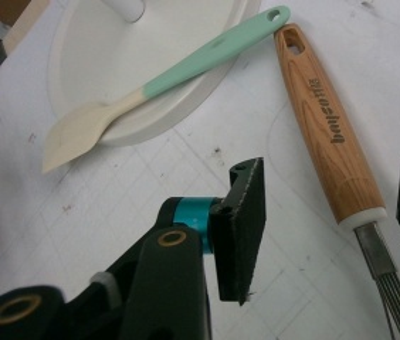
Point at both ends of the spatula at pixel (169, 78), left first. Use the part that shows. (29, 159) and (289, 10)
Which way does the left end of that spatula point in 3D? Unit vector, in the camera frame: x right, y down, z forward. (-0.74, 0.33, 0.58)
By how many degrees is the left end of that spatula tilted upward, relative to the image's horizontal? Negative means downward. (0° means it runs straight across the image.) -30
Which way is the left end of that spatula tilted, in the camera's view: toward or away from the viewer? Away from the viewer
